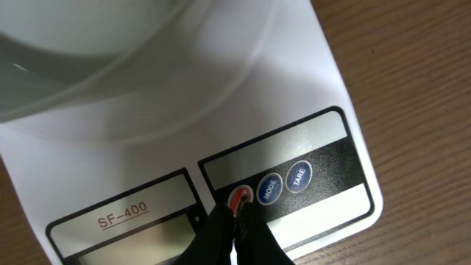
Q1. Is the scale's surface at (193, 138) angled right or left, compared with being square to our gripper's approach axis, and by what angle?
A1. right by 3 deg

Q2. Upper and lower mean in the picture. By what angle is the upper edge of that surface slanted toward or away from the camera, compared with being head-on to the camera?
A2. toward the camera by 6 deg

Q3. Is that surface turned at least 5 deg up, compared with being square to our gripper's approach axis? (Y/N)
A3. Y

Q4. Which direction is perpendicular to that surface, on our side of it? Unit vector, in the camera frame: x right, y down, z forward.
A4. (0.05, 0.08, -1.00)

